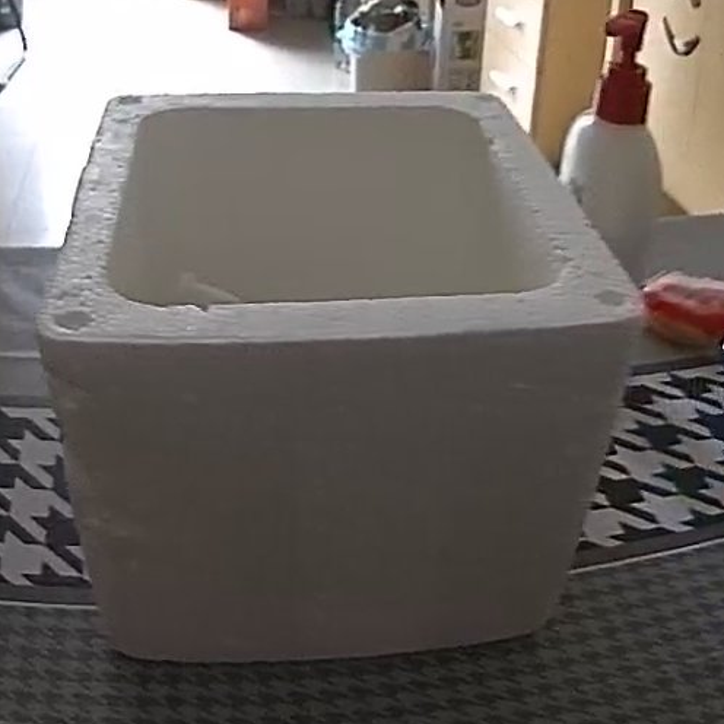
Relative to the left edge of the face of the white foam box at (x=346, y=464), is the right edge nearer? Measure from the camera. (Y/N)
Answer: N
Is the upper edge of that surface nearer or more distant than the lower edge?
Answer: Nearer.
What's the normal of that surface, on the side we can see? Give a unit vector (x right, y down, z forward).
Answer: [0.13, 0.62, -0.77]
